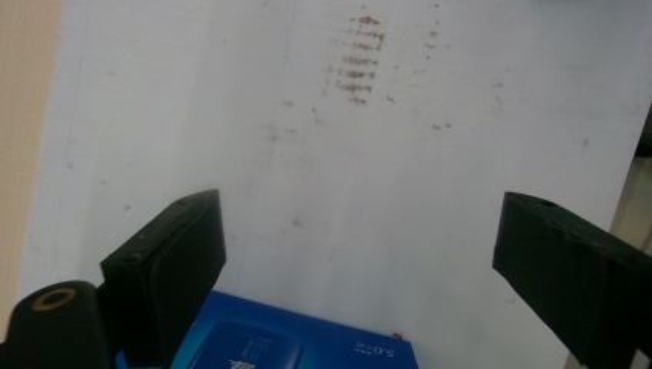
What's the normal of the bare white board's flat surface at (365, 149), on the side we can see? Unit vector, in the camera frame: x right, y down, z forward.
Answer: (-0.06, 0.07, -1.00)
